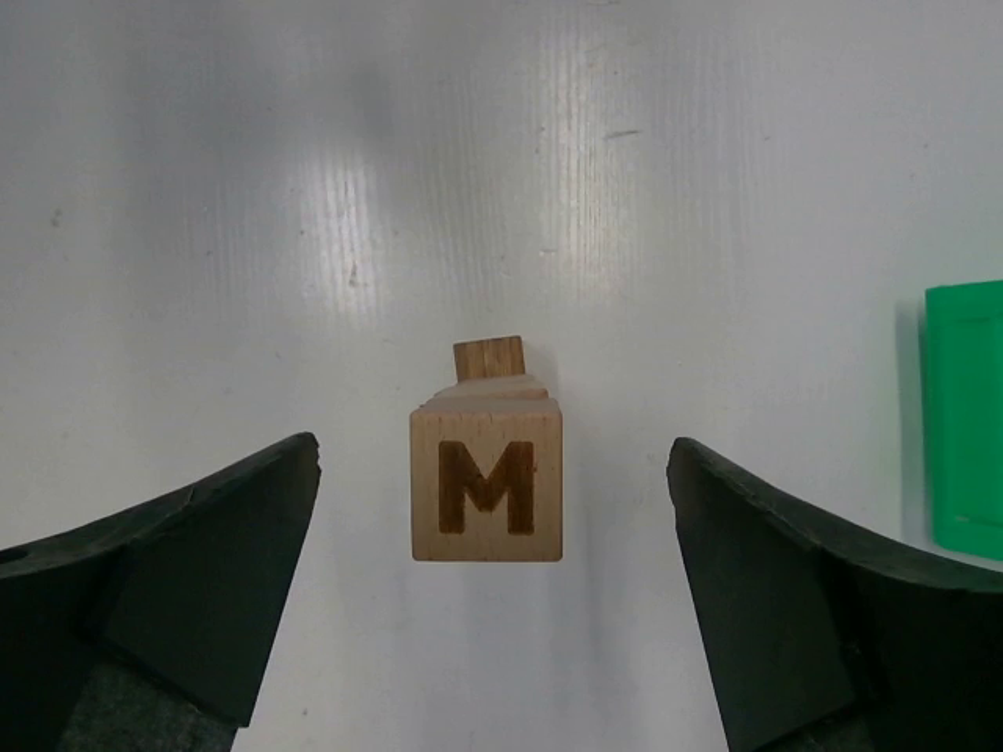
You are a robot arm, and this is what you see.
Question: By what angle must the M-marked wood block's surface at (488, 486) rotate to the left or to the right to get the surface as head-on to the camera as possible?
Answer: Turn it to the right by 4°

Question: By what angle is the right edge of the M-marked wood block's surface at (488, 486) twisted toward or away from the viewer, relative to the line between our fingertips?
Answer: 0°

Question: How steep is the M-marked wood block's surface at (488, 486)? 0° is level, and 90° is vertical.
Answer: 3°

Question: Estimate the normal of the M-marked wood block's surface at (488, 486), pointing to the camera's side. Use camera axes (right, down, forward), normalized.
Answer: (-0.04, 0.01, -1.00)

